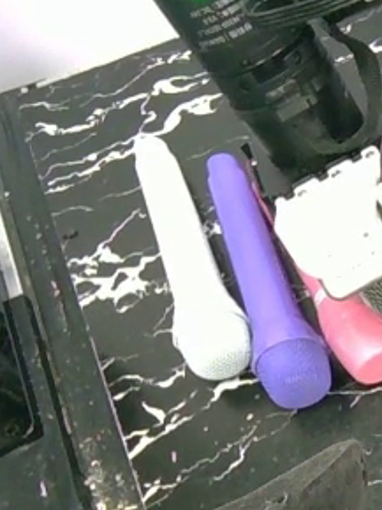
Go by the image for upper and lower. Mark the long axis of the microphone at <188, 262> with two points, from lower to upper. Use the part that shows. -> <228, 378> and <145, 135>
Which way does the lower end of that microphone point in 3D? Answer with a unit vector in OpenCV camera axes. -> x=0.19, y=0.65, z=-0.73
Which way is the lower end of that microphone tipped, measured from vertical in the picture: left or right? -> Right.
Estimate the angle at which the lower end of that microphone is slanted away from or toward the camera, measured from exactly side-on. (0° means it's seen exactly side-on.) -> Toward the camera by 48°.
